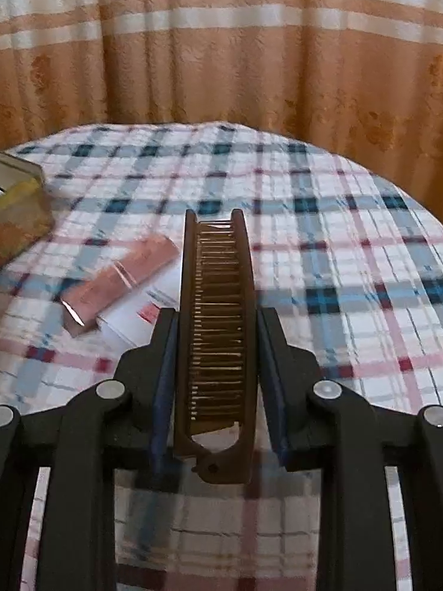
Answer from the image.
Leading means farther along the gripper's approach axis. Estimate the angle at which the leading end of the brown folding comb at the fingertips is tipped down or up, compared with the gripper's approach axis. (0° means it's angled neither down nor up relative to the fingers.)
32 degrees up.
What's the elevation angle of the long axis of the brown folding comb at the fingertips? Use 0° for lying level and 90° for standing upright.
12 degrees.
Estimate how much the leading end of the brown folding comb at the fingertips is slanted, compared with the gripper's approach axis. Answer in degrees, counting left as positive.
-1
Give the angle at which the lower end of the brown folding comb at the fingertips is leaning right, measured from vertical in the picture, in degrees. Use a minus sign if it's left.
-1
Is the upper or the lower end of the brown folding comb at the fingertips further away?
The upper end.
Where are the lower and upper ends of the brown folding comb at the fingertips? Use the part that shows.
(216, 483) and (218, 209)
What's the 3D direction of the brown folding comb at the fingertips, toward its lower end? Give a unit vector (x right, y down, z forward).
(0.00, 0.85, -0.53)
